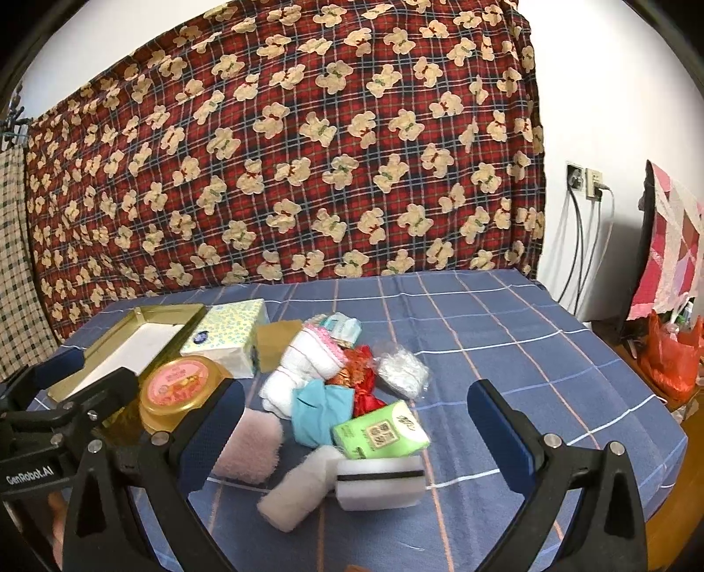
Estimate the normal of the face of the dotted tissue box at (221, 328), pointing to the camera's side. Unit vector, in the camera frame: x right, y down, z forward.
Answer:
x=-0.08, y=-0.91, z=-0.41
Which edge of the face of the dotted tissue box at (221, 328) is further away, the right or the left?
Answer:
the left edge
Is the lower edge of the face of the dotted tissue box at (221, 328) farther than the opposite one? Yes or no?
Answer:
no
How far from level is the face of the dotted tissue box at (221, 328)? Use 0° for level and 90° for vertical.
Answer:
2 degrees
